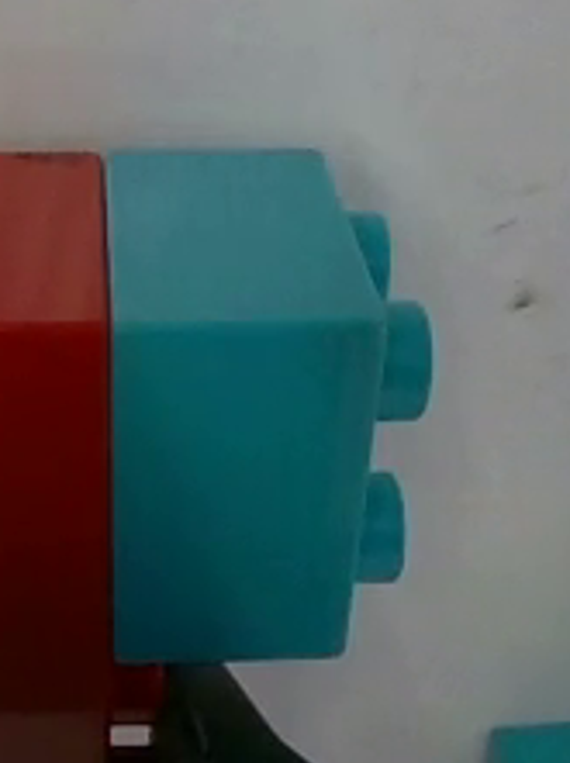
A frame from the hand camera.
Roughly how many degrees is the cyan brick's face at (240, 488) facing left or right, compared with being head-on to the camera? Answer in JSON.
{"direction": "right", "degrees": 9}

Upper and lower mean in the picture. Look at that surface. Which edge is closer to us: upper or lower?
Upper.

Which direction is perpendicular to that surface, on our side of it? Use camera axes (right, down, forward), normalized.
[0.16, 0.51, -0.84]

